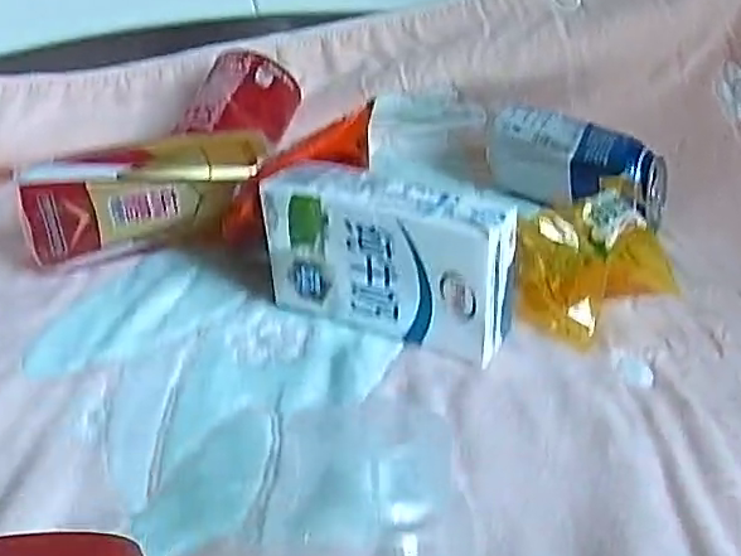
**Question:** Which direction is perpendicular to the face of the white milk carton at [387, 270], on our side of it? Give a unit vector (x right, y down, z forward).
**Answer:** (-0.45, 0.40, -0.80)

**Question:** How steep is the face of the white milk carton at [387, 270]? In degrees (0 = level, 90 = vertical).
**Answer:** 89°.

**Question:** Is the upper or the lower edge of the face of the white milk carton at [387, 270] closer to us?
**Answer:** The upper edge.

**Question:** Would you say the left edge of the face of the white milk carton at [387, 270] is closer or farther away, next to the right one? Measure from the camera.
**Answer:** Farther away.

